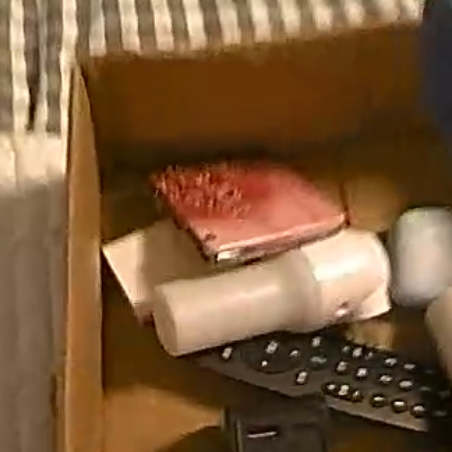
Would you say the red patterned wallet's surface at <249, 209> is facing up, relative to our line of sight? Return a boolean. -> true
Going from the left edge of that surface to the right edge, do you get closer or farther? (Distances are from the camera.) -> farther
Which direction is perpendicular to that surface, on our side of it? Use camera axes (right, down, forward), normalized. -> (0.11, -0.82, -0.57)
